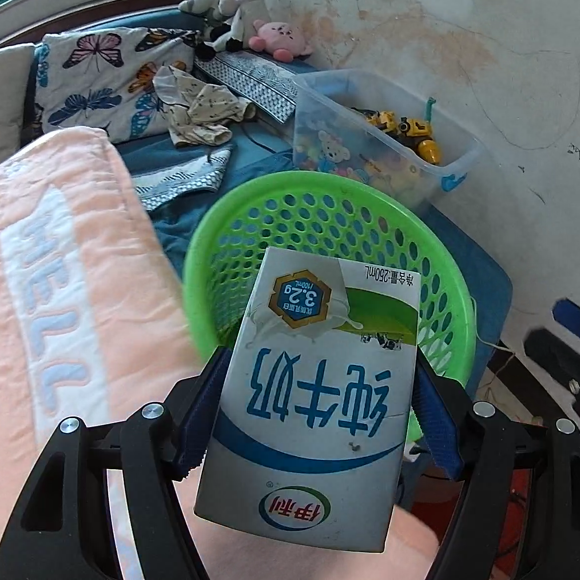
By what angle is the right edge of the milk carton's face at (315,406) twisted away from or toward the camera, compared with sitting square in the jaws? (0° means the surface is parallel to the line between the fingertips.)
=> 0 deg
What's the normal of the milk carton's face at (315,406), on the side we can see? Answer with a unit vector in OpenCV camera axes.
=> [-0.05, -0.46, -0.89]
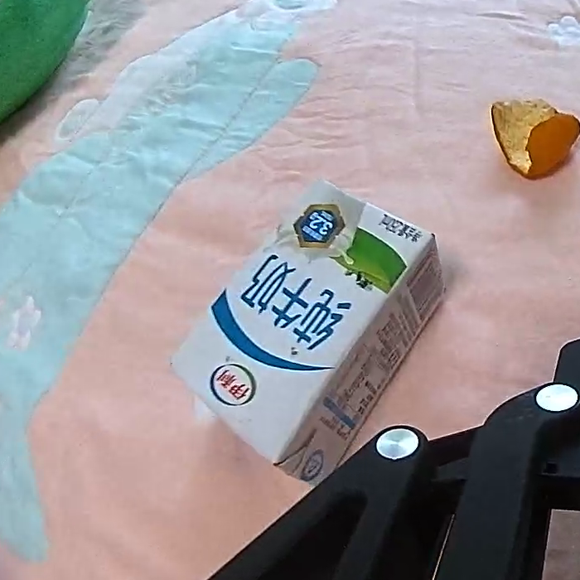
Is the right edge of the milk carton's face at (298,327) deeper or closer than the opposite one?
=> closer
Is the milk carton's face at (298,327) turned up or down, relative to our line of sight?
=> up
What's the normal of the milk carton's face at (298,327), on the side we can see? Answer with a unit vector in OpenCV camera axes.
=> [-0.37, -0.52, -0.77]
